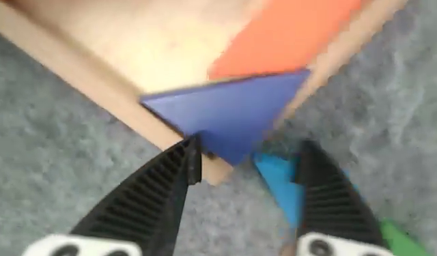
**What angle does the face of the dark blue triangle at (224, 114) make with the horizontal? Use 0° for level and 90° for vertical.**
2°

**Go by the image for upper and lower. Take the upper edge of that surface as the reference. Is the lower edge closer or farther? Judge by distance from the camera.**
Farther

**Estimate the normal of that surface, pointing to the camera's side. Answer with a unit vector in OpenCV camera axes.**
[-0.01, 0.44, -0.90]

